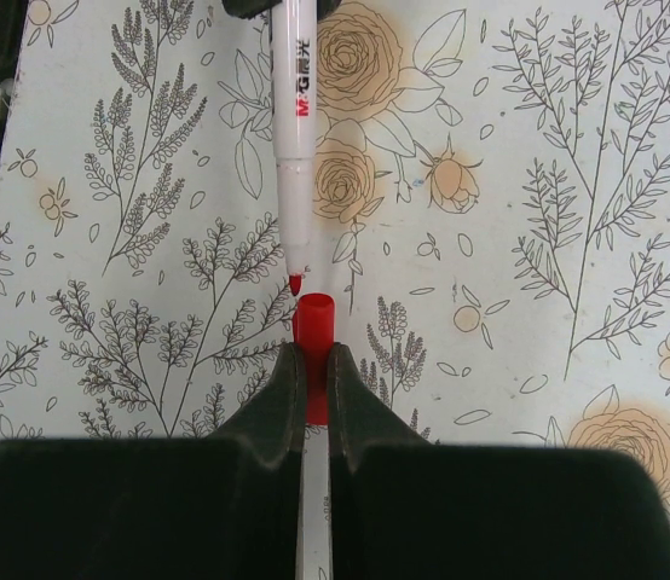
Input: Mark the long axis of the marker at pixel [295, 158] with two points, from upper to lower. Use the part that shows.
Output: [292, 0] and [298, 295]
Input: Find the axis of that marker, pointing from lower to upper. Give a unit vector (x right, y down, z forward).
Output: x=0.02, y=-0.90, z=-0.44
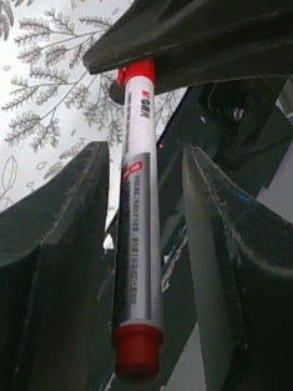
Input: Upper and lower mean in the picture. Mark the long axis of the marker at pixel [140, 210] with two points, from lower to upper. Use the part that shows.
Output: [137, 381] and [142, 60]
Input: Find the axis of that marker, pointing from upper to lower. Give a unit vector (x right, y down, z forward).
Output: x=0.00, y=0.73, z=-0.68
